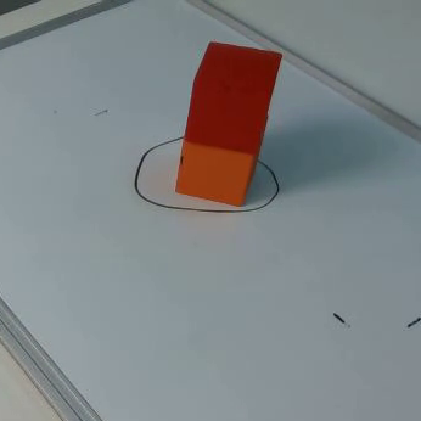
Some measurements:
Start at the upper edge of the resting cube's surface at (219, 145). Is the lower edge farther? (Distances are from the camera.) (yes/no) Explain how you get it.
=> Normal (right, down, forward): x=-0.20, y=0.62, z=-0.76
Result: Yes
